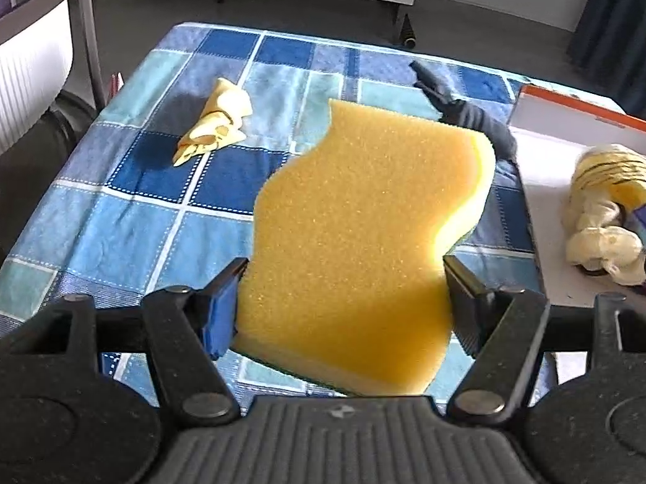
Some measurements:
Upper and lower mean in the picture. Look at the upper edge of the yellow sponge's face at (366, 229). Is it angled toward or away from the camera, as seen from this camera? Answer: Away from the camera
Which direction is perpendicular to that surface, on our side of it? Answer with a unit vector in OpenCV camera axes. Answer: [-0.06, -0.50, -0.87]
